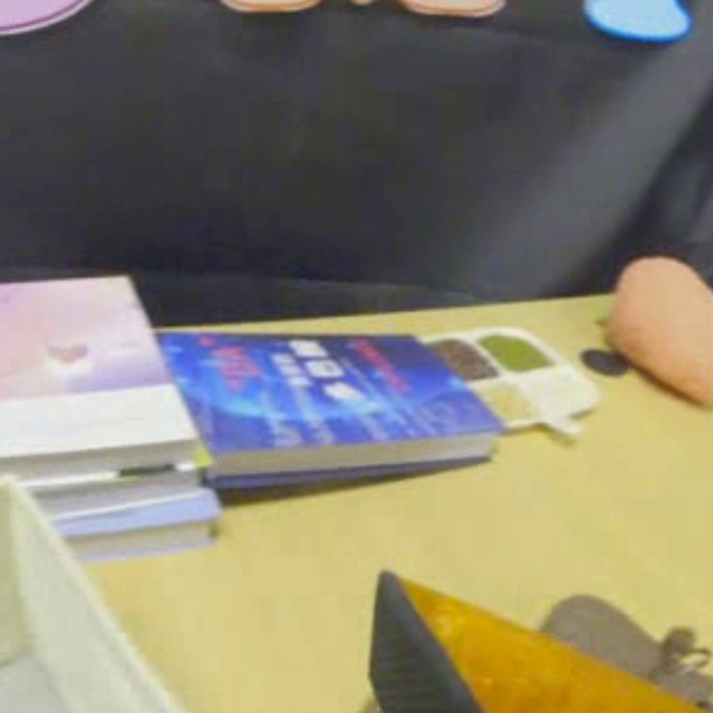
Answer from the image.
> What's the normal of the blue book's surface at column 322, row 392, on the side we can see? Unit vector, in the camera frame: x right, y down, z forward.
(0.27, -0.85, -0.45)
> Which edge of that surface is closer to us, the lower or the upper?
The lower edge.
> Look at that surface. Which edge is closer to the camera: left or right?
The left edge.
